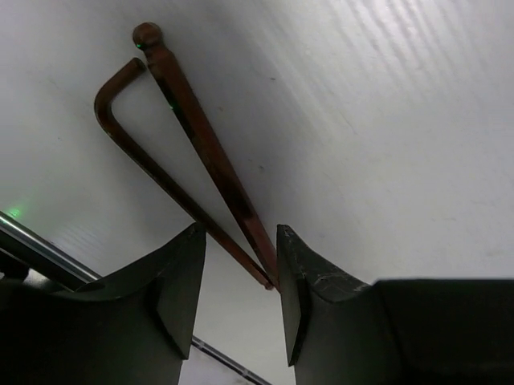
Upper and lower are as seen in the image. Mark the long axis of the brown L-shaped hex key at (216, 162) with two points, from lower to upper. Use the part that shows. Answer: (283, 284) and (140, 24)
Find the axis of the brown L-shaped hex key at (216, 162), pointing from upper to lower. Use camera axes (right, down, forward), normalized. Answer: x=0.38, y=0.77, z=0.51
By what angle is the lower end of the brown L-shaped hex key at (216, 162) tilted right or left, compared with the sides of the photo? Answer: 29 degrees right
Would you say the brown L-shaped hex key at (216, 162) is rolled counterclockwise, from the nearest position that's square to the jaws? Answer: yes
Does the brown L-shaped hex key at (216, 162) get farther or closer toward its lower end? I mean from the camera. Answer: farther
